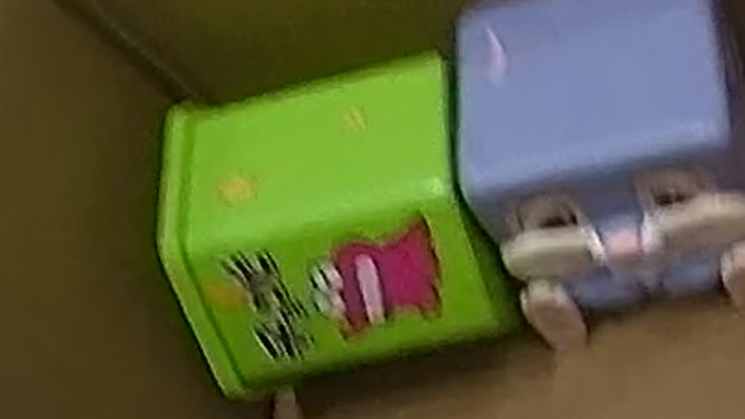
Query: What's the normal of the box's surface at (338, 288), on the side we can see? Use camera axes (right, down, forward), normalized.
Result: (-0.03, 0.61, -0.79)
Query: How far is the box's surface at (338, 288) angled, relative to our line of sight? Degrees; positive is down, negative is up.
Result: 41
